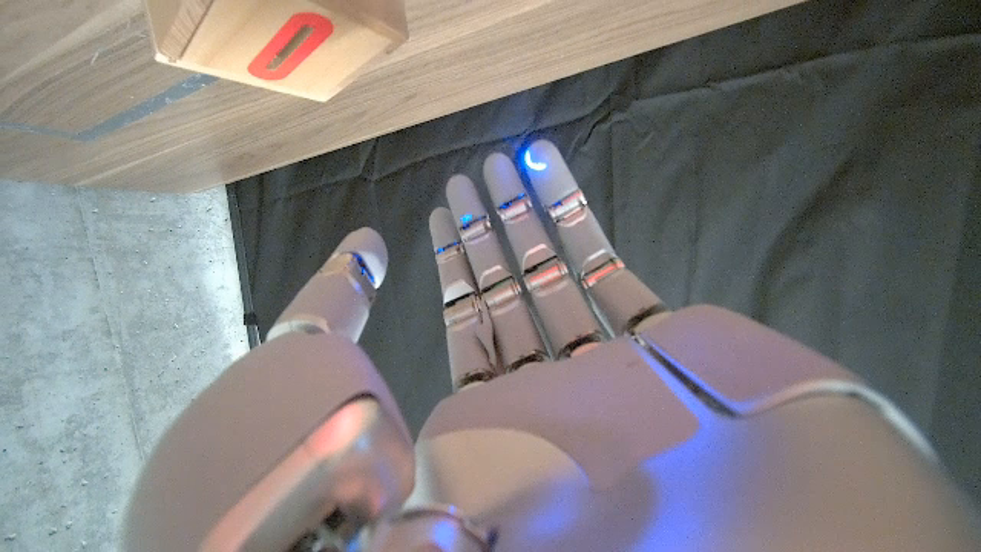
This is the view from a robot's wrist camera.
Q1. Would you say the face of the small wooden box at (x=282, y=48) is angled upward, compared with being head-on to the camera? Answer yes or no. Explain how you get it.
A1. Normal (right, down, forward): (0.17, 0.98, 0.07)
Result: No

